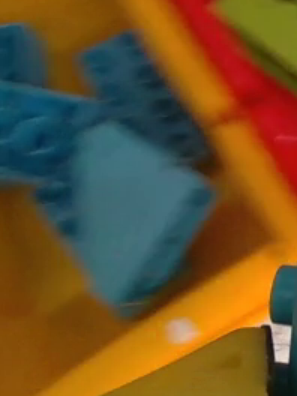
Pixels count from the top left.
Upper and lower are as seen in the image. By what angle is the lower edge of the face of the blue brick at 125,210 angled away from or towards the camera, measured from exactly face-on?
Towards the camera by 7°.
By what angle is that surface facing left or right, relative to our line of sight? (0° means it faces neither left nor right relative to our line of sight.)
Left by 20°.
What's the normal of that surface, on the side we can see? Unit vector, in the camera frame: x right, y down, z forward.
(-0.31, -0.14, -0.94)
